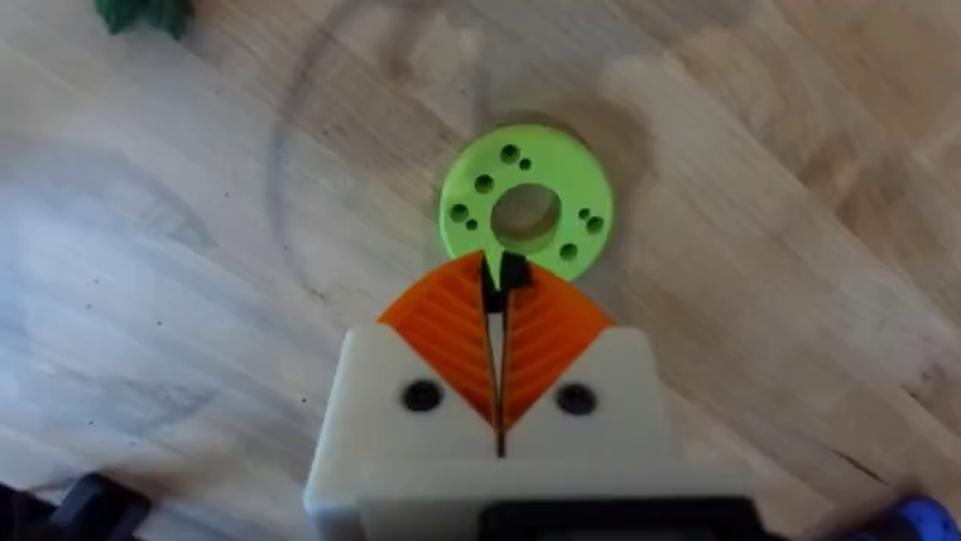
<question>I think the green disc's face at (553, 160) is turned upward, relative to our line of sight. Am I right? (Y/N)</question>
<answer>N</answer>
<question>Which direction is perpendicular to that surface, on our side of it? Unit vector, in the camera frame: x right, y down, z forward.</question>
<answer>[0.06, 0.39, -0.92]</answer>
